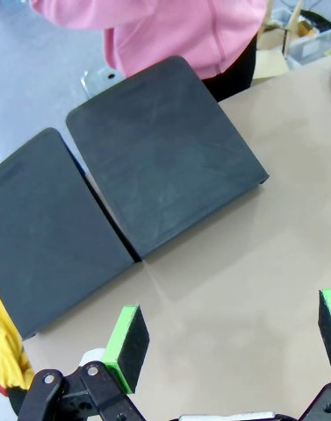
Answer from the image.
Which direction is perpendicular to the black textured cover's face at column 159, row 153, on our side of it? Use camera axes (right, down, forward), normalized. [-0.09, -0.18, -0.98]
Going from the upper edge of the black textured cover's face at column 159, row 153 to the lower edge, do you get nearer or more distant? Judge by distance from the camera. nearer
